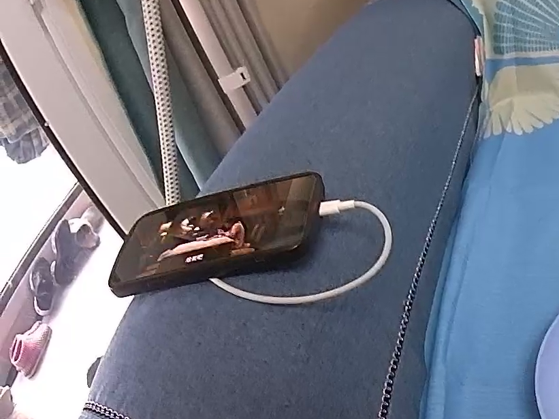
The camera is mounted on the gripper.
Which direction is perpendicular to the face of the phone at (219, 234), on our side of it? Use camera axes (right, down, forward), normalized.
(-0.36, -0.74, -0.57)
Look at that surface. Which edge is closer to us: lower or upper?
the lower edge
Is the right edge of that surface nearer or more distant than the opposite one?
nearer
